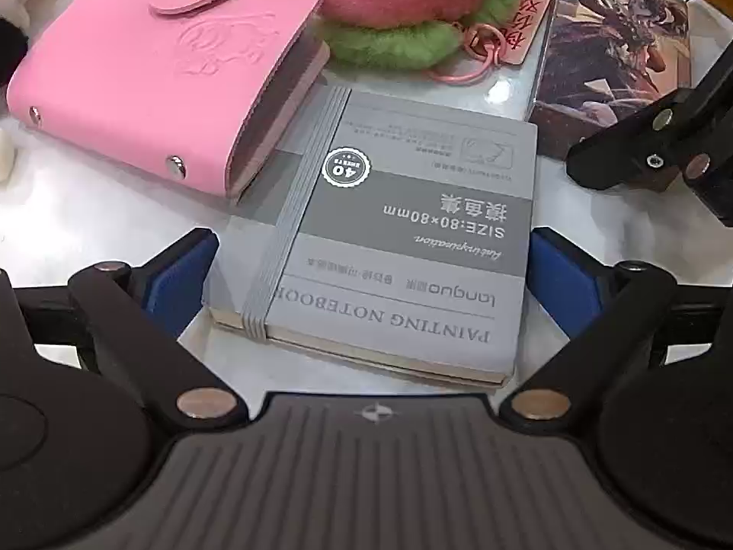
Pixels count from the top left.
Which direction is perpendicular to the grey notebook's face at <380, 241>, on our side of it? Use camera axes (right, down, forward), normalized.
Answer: x=-0.01, y=-0.35, z=-0.94
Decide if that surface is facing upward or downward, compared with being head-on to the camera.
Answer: Up
